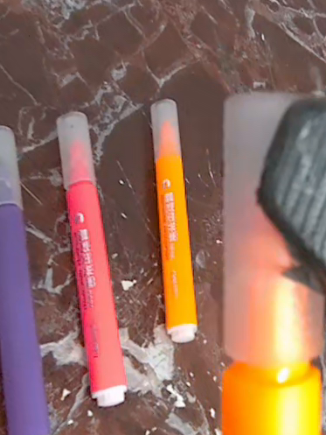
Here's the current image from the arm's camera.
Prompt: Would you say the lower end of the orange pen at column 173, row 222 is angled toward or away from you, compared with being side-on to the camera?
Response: toward

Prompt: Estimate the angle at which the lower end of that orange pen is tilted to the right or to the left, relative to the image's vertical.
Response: right by 5 degrees

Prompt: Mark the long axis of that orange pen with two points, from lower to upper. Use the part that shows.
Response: column 183, row 342 and column 163, row 99

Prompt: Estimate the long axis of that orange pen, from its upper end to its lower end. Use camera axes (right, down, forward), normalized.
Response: x=0.07, y=0.89, z=-0.45

